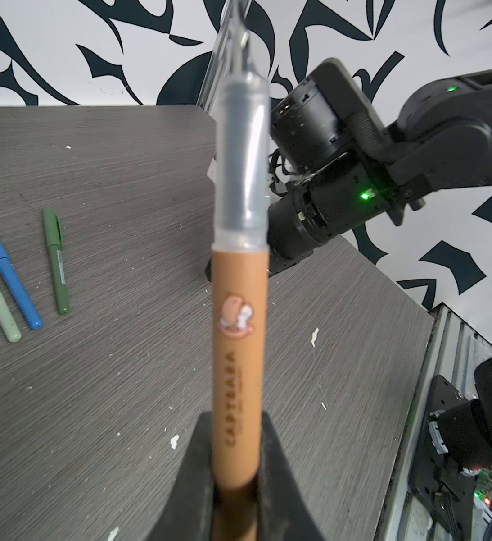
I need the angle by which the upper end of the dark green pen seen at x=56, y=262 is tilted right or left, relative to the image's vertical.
8 deg left
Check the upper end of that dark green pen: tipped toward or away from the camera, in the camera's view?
away from the camera
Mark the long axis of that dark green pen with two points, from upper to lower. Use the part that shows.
x=49, y=207 and x=64, y=315
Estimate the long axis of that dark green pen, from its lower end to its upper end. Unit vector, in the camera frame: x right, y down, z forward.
[-0.43, -0.79, 0.44]
